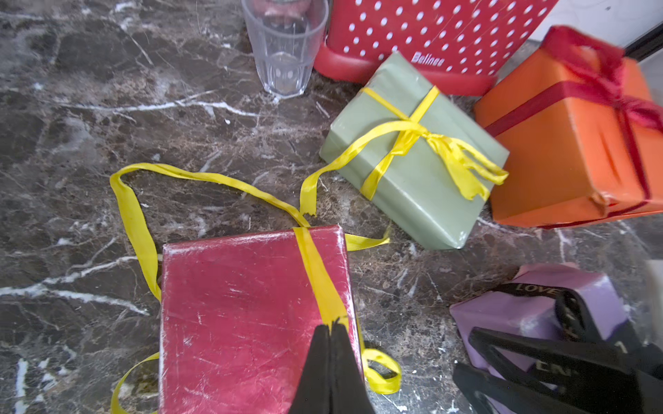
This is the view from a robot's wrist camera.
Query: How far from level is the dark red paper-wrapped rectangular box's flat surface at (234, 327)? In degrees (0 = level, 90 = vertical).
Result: 1 degree
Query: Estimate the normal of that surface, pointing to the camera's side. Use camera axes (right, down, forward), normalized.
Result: (0.19, -0.26, -0.95)
